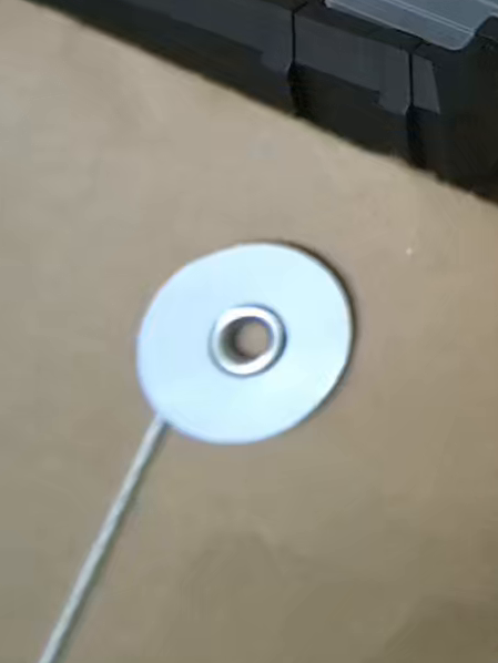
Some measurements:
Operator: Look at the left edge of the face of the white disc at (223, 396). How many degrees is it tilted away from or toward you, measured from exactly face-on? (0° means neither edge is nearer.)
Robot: 21 degrees away
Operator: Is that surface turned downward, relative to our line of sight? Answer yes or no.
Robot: yes
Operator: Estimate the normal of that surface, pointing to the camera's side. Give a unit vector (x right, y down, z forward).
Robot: x=-0.33, y=0.32, z=-0.89
